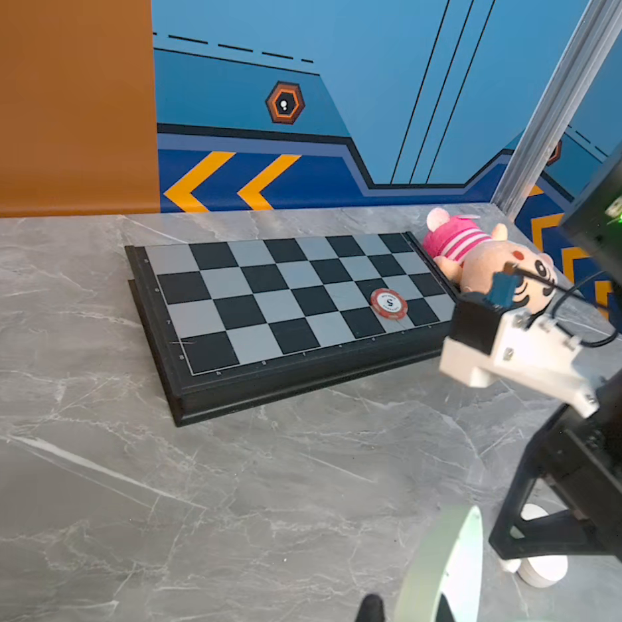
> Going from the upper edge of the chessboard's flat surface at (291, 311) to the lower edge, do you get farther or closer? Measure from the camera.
closer
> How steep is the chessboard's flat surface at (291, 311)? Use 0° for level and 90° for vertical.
0 degrees
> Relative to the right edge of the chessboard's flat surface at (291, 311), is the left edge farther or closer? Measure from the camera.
closer
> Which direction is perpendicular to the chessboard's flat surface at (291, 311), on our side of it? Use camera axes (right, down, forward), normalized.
[0.20, -0.72, -0.67]
